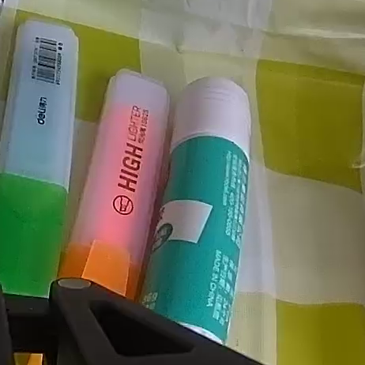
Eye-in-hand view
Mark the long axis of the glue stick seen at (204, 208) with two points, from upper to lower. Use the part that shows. (215, 77) and (181, 336)
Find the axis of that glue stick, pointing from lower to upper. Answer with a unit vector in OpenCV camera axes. x=0.11, y=-0.76, z=0.64
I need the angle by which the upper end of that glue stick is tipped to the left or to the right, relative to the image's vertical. right by 7°
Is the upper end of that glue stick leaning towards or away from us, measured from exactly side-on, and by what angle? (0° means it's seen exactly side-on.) away by 40°
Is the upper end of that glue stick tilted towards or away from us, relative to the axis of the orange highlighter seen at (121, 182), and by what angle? 0°
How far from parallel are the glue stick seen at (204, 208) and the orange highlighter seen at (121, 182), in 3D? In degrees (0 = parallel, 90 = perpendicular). 1°
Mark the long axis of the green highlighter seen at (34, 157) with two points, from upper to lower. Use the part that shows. (49, 21) and (11, 293)
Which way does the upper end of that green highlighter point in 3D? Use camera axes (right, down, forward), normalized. x=-0.05, y=-0.81, z=0.58
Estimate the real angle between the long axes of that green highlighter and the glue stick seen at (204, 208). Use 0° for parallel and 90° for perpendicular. 10°
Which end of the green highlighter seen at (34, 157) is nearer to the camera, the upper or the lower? lower
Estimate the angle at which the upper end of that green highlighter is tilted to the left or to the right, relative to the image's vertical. right by 8°
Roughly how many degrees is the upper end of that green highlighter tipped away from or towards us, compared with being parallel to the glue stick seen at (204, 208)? towards by 1°
